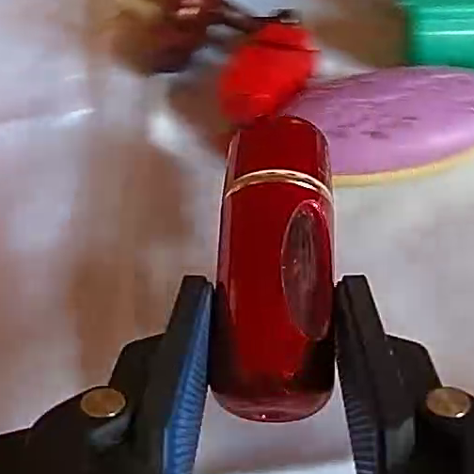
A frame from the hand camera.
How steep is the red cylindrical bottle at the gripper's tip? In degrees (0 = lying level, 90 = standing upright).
5 degrees
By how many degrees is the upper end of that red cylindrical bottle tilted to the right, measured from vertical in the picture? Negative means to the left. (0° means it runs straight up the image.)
2
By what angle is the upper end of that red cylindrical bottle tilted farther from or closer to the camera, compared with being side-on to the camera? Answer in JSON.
{"direction": "farther", "degrees": 28}
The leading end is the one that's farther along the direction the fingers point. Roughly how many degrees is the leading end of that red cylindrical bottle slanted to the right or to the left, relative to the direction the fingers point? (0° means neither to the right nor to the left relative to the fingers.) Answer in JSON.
{"direction": "right", "degrees": 3}
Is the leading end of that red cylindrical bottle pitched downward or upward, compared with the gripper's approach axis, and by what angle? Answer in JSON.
{"direction": "up", "degrees": 37}
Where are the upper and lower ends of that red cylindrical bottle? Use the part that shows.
(x=281, y=115) and (x=270, y=421)
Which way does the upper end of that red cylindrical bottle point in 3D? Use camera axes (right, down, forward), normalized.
(0.07, -0.87, 0.48)
